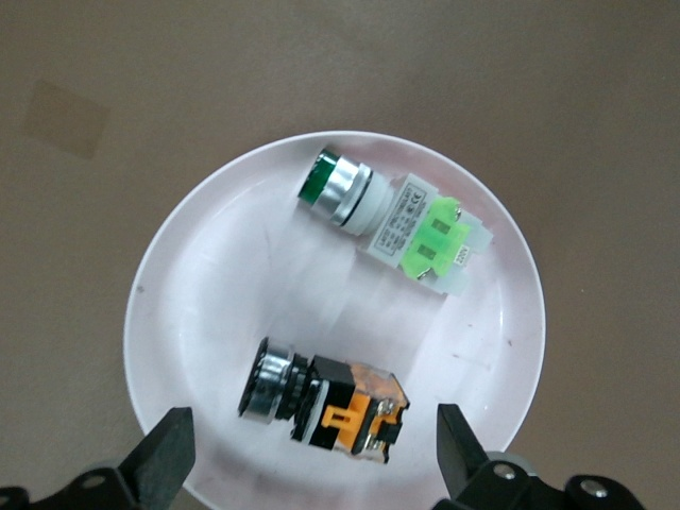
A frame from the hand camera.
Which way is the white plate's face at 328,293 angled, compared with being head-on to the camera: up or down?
down
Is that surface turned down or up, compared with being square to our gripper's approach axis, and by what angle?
2° down
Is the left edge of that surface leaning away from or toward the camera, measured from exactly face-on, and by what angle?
6° toward
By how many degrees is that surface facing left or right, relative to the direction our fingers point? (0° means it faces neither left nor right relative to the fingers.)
8° right
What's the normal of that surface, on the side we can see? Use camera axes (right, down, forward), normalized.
x=0.13, y=0.10, z=-0.99
